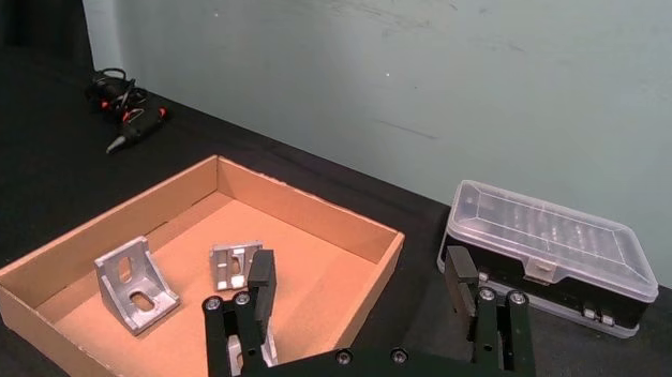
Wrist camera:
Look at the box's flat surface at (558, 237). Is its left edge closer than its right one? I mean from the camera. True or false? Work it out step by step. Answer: Normal (right, down, forward): [0.13, -0.80, -0.59]
Result: True.
